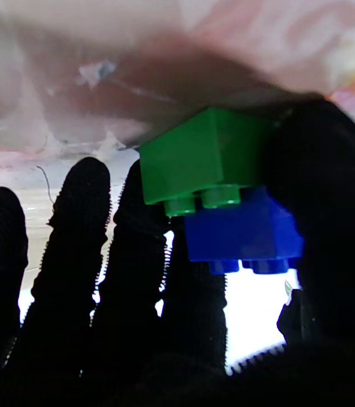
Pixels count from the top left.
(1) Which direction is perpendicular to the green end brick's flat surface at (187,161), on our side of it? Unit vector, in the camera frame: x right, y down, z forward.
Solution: x=-0.71, y=0.03, z=-0.71
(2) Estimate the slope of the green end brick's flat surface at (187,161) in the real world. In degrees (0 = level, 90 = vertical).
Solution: 86°
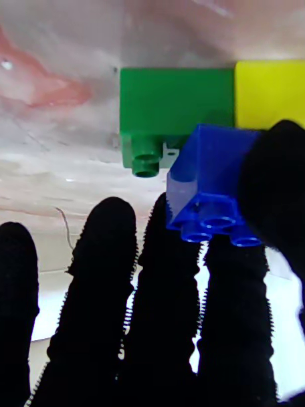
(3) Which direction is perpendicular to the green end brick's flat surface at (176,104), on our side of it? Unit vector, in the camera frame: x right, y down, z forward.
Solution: x=0.03, y=0.00, z=-1.00
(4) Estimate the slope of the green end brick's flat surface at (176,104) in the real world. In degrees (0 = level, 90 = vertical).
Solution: 77°
